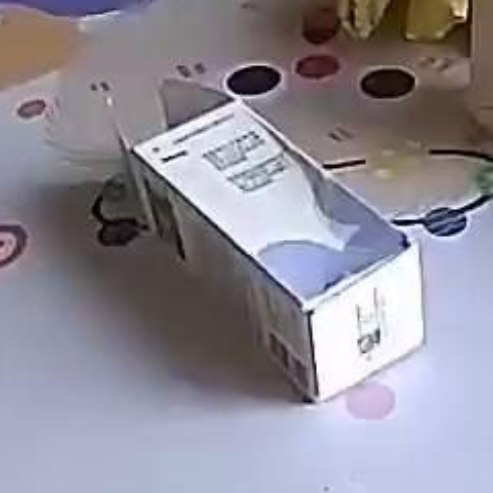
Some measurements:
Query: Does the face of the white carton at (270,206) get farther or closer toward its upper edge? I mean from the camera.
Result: Farther
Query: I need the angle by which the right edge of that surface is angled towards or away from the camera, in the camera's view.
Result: Towards by 5°
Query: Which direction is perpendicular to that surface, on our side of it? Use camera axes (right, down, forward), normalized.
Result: x=-0.07, y=-0.77, z=-0.63
